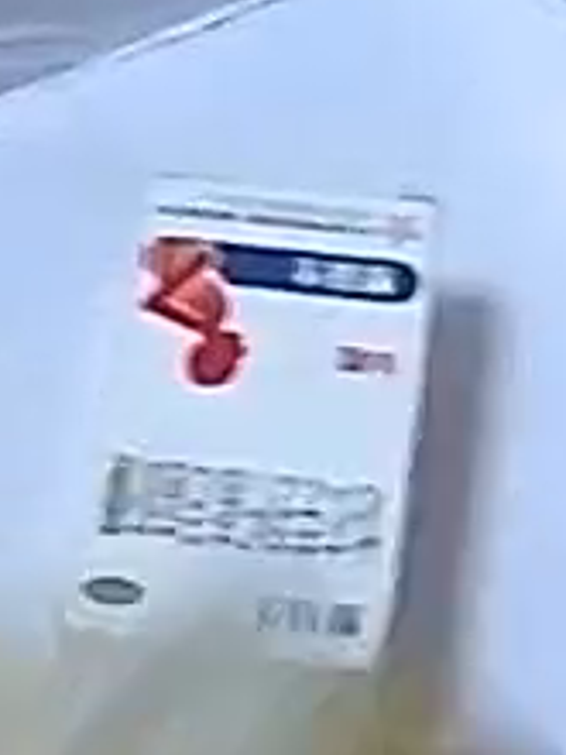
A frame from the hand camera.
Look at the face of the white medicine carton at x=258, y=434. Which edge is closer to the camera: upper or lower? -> lower
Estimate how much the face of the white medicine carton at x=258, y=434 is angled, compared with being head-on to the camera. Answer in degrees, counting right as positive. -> 0
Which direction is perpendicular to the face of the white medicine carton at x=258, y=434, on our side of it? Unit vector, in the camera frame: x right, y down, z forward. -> x=0.01, y=-0.43, z=-0.90
